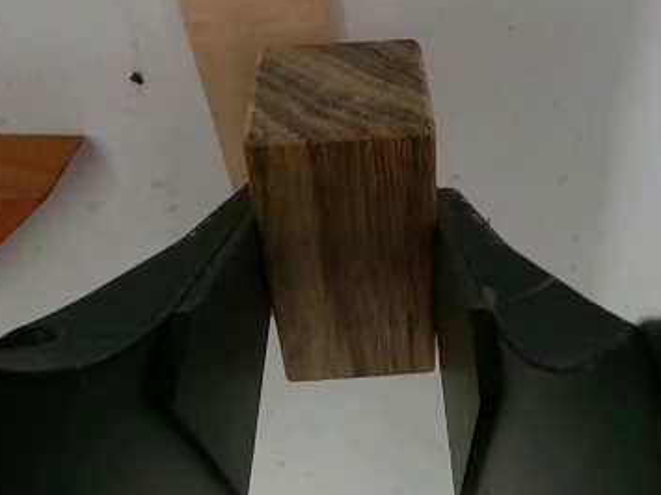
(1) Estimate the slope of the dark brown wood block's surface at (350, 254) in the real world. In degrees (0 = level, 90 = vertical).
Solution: 7°.
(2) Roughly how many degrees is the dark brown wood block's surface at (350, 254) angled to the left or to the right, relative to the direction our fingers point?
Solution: 3° right.
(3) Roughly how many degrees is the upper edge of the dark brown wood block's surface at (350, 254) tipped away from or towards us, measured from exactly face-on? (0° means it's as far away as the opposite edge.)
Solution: 44° towards.
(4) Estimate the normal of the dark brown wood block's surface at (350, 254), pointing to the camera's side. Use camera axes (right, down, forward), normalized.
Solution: x=-0.01, y=0.68, z=-0.73
